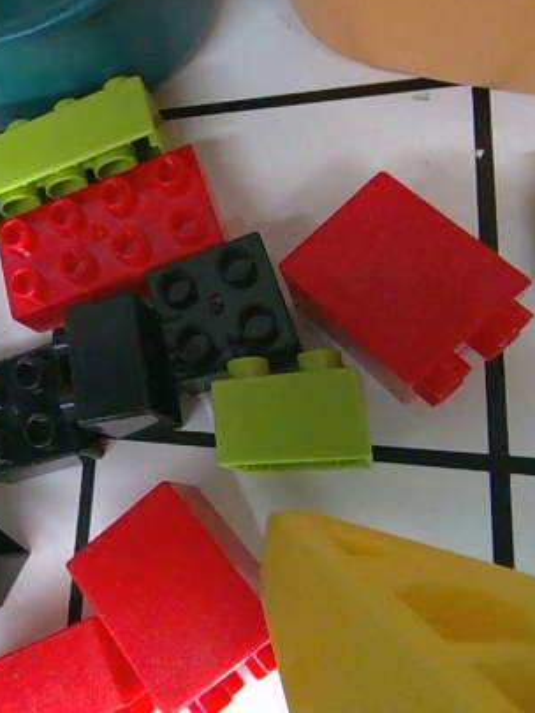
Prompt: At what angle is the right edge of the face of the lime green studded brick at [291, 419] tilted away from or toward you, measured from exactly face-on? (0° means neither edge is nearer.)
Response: toward by 5 deg

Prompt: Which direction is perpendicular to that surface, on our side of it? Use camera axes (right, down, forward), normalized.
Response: (-0.12, -0.19, -0.97)

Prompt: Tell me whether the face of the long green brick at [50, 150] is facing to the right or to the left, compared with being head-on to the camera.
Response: left

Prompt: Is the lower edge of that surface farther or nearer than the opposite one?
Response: nearer

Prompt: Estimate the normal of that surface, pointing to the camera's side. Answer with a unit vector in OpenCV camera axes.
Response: (-0.13, -0.17, -0.98)

